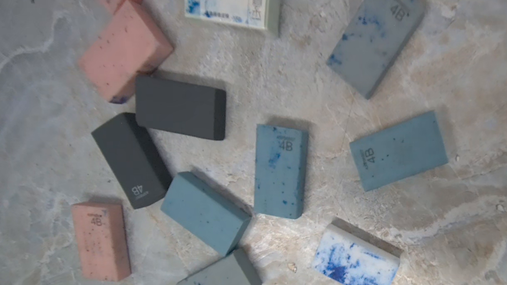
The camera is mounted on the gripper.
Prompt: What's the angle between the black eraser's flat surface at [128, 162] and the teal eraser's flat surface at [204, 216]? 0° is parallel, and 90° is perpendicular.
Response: 1°

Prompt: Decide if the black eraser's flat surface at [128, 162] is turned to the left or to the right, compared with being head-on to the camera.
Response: Left

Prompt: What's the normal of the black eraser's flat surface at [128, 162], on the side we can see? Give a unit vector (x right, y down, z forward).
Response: x=-0.50, y=0.03, z=-0.86

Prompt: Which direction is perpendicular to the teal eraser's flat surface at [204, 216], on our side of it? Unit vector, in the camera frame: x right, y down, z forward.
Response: x=-0.49, y=0.02, z=-0.87

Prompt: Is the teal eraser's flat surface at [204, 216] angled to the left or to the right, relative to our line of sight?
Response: Left

